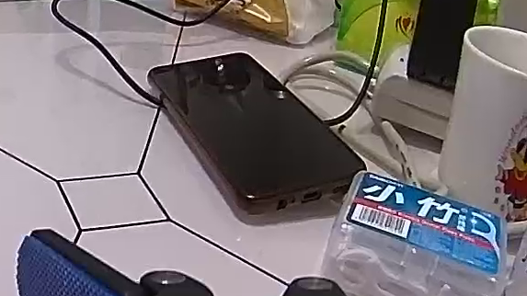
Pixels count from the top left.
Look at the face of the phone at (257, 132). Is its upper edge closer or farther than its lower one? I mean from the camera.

farther

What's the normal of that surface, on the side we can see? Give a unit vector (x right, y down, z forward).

(0.08, -0.88, -0.47)

